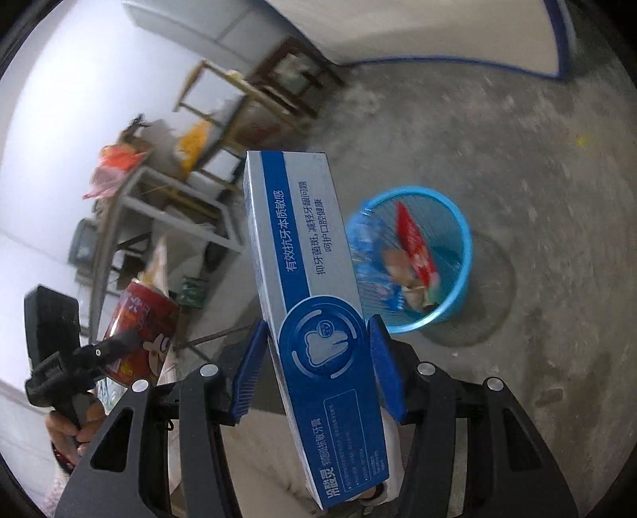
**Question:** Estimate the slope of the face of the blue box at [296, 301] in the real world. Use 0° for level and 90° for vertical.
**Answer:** 55 degrees

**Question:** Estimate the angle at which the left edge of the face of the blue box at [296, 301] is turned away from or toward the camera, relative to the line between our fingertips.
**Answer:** 11 degrees toward

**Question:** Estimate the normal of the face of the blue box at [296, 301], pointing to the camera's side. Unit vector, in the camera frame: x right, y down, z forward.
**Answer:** x=0.20, y=-0.21, z=-0.96

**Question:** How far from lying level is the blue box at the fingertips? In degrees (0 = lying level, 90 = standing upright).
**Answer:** 19 degrees

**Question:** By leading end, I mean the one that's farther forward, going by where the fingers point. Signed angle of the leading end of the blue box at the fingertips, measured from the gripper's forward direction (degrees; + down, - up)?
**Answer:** -66

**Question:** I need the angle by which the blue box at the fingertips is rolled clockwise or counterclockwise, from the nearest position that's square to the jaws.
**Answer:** 13 degrees counterclockwise

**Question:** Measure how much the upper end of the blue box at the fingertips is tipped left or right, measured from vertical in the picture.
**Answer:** 12 degrees left

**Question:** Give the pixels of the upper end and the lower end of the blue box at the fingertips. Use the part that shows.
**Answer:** [281, 144] and [357, 502]

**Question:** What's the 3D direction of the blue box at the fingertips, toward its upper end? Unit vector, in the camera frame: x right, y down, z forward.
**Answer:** x=-0.21, y=-0.96, z=0.17

